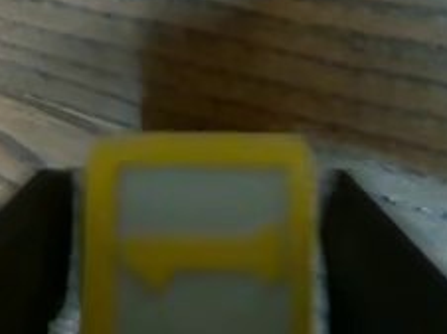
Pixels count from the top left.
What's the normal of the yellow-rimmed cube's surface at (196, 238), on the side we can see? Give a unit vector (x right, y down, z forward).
(0.07, 0.10, -0.99)
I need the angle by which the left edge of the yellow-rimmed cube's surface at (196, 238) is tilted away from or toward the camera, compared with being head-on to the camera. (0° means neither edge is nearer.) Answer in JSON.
{"direction": "toward", "degrees": 2}
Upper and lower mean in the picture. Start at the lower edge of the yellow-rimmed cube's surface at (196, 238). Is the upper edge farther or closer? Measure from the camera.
Closer.
